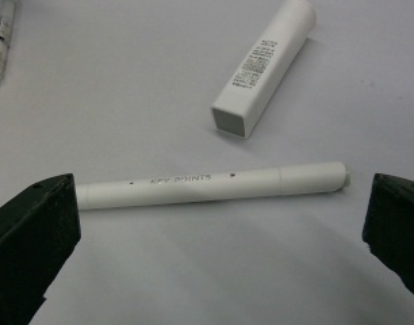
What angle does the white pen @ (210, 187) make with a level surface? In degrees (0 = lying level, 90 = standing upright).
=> 0°.
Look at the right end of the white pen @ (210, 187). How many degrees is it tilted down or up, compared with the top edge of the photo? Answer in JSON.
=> {"direction": "up", "degrees": 5}
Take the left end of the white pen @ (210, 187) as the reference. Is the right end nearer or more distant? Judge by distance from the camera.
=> Nearer.
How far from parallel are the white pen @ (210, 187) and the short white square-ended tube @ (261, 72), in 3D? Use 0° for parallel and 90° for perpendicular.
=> 57°.
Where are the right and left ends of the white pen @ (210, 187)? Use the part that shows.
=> (349, 175) and (76, 198)
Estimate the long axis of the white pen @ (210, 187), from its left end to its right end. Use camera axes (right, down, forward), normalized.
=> x=0.98, y=-0.10, z=-0.14
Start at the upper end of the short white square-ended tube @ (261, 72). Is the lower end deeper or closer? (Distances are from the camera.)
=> Closer.
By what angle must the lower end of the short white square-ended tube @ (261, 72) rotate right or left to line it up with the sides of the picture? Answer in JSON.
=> {"turn": "right", "degrees": 35}
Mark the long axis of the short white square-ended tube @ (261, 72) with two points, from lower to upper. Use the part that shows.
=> (221, 131) and (310, 2)
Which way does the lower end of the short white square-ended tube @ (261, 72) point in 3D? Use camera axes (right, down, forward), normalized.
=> x=-0.53, y=0.78, z=-0.34
